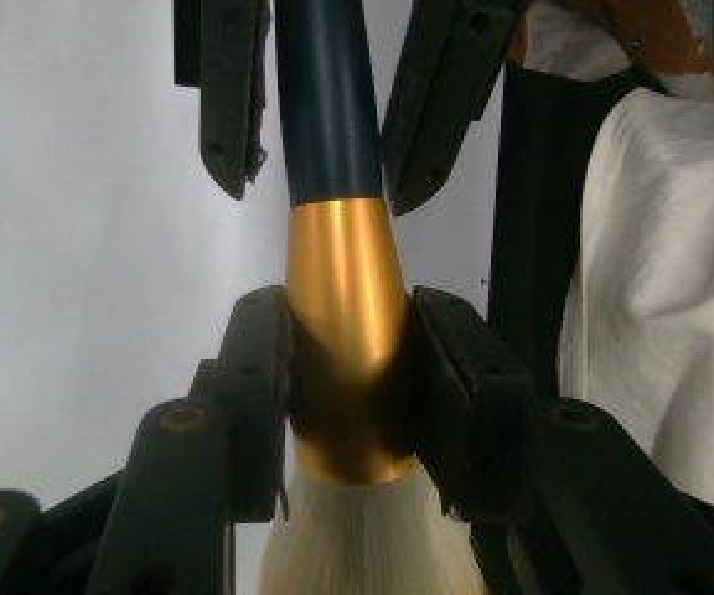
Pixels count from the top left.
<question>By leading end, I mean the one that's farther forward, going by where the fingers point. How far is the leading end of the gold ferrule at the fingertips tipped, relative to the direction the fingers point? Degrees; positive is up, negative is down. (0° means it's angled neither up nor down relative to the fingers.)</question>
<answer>70</answer>
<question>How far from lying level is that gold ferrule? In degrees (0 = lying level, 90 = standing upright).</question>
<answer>8 degrees</answer>
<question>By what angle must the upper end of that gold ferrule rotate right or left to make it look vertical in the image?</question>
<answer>Turn it 3 degrees right</answer>
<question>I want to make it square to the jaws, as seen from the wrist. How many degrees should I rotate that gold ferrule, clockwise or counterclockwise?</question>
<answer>Turn it 3 degrees clockwise</answer>
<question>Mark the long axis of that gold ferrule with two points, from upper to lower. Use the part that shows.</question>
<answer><341, 199> and <356, 482></answer>
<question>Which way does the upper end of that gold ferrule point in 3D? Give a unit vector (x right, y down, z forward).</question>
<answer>[-0.05, -1.00, 0.04]</answer>
